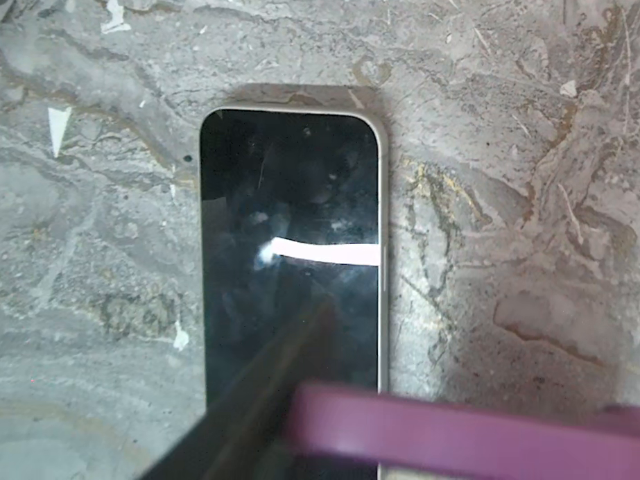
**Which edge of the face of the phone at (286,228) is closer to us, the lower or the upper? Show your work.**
Normal (right, down, forward): x=-0.44, y=0.40, z=-0.80
Result: The upper edge.

